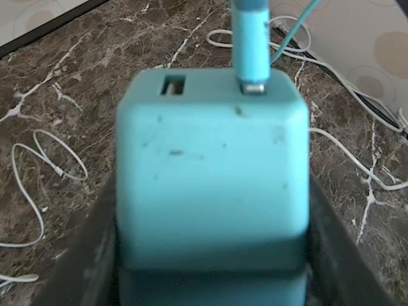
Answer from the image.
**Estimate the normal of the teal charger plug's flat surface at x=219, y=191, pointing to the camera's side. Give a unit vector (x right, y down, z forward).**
(-0.01, 0.45, -0.89)

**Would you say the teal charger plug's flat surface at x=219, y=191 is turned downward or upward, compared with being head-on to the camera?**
Down

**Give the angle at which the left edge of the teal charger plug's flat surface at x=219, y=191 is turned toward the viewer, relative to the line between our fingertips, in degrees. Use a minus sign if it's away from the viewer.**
0

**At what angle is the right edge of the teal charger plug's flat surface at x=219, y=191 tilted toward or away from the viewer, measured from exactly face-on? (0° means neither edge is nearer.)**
2° away

